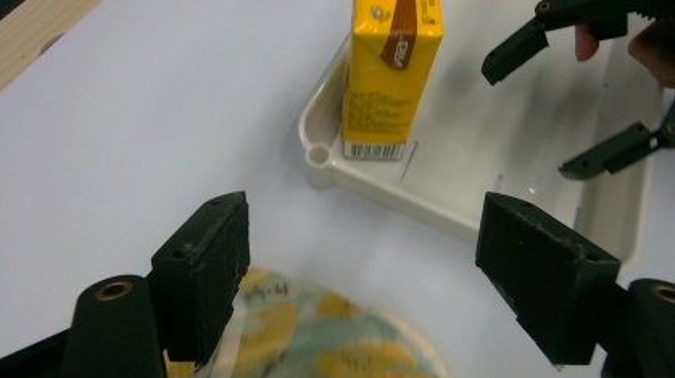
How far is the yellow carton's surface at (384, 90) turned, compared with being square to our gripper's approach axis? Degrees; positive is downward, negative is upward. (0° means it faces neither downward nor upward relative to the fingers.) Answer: 45
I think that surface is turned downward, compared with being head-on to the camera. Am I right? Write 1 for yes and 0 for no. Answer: 1
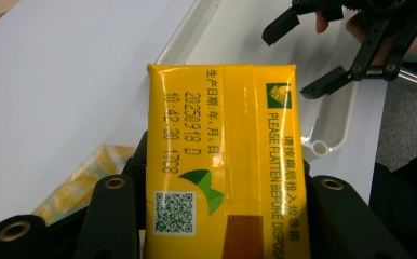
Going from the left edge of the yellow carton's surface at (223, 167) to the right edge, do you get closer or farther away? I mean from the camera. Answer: Farther away
